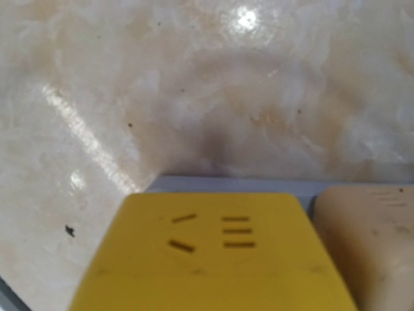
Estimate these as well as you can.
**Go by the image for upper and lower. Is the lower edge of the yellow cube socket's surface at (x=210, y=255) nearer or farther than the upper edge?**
nearer

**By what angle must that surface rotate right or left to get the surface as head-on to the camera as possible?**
turn it 2 deg left

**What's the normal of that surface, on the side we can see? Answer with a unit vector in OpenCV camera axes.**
[0.02, -0.95, -0.31]

